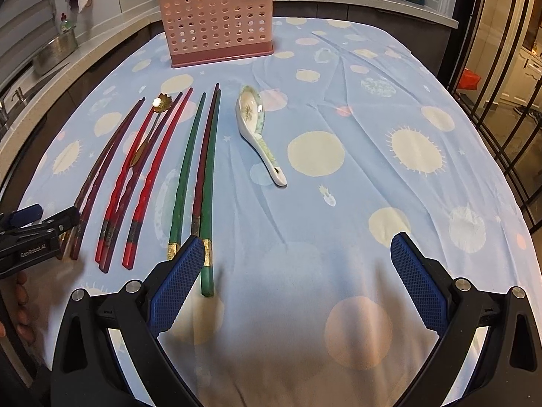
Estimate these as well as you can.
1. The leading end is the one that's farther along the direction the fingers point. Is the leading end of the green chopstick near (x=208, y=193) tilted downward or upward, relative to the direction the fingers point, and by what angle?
36 deg upward
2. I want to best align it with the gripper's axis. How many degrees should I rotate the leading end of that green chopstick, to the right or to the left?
Turn it 14 deg to the right
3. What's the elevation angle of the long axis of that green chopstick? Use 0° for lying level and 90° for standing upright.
1 deg
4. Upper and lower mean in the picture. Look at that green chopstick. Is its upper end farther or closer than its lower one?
Farther
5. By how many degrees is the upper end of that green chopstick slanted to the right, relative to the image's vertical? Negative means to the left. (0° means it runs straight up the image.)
3
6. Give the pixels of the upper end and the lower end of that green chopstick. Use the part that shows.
(x=219, y=89) and (x=209, y=297)
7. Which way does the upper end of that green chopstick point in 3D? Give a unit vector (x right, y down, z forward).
[-0.12, -0.83, 0.54]
